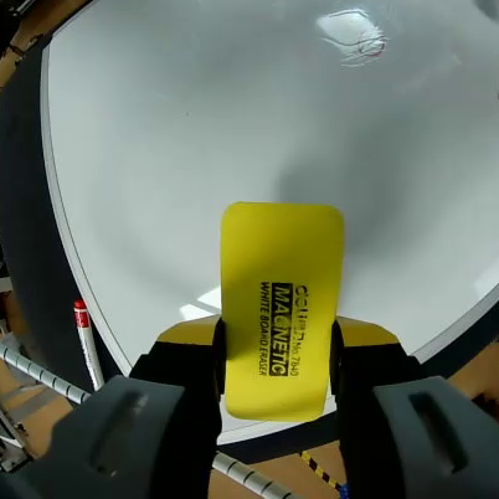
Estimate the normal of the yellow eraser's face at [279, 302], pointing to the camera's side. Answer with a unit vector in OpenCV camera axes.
(-0.13, 0.11, -0.98)

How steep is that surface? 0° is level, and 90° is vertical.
2°

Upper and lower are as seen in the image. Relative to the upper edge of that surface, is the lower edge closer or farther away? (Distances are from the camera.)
Farther away

